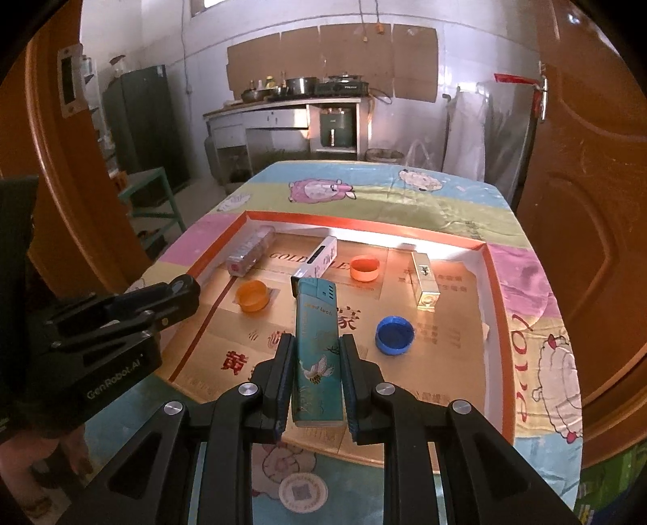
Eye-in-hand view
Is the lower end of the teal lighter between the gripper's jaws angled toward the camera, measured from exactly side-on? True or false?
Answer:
true
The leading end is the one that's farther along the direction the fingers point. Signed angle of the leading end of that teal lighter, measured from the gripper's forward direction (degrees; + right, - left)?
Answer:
-2
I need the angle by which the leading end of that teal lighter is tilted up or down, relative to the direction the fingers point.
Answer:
up by 32 degrees
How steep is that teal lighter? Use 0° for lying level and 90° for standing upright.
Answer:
3 degrees
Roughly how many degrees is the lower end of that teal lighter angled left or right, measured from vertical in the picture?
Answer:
right by 2 degrees
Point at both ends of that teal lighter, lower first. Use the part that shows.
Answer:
<319, 426> and <314, 276>
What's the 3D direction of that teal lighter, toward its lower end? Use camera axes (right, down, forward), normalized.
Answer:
x=0.05, y=0.69, z=-0.72
